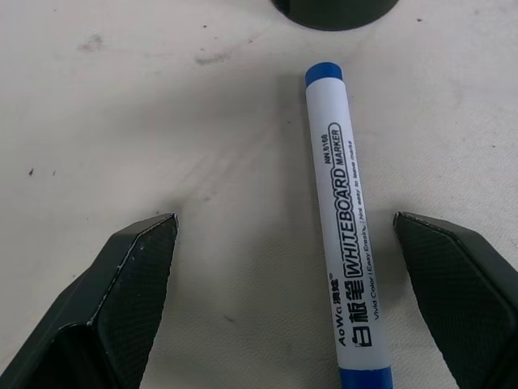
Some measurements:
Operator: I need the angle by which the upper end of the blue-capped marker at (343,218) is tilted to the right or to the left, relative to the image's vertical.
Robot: to the left by 8 deg
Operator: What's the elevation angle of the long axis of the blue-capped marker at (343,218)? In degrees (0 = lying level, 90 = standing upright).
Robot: 4 deg
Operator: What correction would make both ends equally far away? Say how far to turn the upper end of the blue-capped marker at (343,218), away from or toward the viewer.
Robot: turn it toward the viewer by 16 deg
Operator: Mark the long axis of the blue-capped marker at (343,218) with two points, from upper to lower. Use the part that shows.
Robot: (320,62) and (368,388)
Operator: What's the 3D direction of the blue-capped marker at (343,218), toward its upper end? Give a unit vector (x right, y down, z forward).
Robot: [-0.06, -0.95, 0.32]
